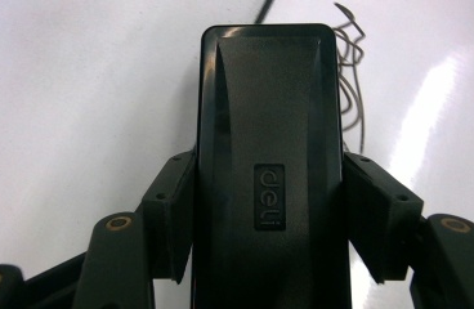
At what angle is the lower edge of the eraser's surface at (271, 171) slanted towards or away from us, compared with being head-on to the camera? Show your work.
Normal (right, down, forward): (-0.04, -0.17, -0.98)
Result: towards by 6°
